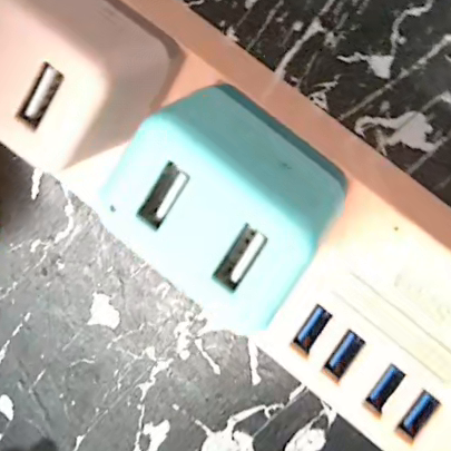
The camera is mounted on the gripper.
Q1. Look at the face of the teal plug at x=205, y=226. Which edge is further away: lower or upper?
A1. Lower

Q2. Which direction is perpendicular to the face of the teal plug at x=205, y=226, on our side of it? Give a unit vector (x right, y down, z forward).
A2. (-0.28, 0.33, -0.90)

